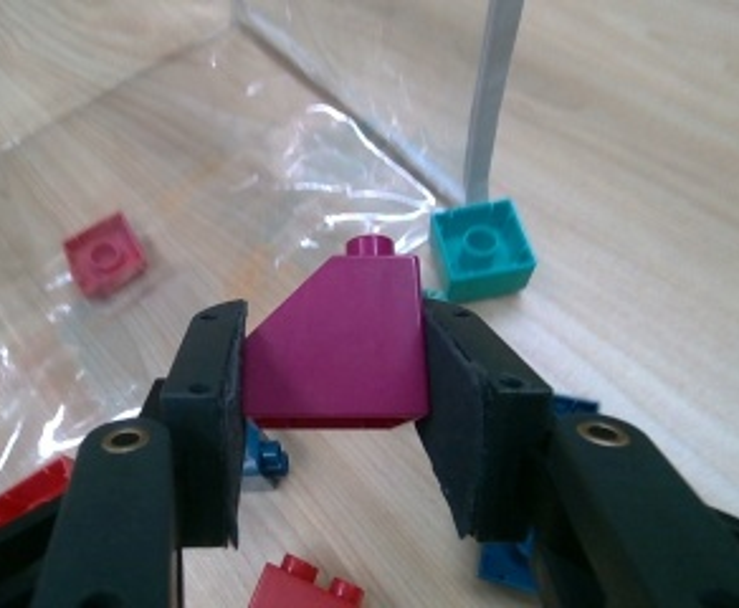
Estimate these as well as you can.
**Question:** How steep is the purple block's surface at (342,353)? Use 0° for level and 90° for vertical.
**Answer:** 11 deg

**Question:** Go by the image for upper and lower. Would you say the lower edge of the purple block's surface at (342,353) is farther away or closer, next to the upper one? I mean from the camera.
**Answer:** closer

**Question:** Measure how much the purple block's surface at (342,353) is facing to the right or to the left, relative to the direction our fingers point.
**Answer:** 6 deg to the left

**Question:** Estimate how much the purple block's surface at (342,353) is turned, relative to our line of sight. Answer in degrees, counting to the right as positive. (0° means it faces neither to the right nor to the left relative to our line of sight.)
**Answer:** 1

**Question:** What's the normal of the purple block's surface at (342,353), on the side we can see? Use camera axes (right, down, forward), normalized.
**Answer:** [0.07, -0.30, -0.95]

